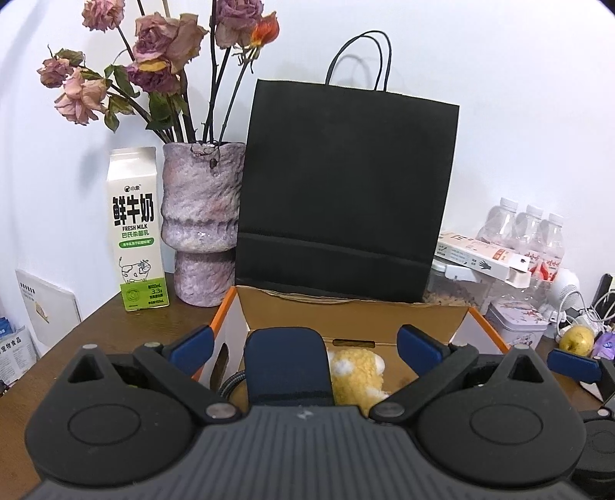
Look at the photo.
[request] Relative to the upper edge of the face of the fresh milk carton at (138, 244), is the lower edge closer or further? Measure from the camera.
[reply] further
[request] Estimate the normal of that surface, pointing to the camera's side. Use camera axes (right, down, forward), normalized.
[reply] (0.50, 0.33, -0.80)
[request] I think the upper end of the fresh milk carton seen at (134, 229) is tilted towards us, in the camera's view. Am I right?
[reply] yes
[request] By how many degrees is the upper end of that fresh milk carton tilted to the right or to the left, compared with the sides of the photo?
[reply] left by 4 deg
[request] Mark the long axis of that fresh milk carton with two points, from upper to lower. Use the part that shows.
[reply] (133, 148) and (144, 309)
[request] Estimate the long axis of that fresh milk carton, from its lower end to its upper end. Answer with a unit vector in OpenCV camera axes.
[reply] (0.10, -0.95, -0.31)
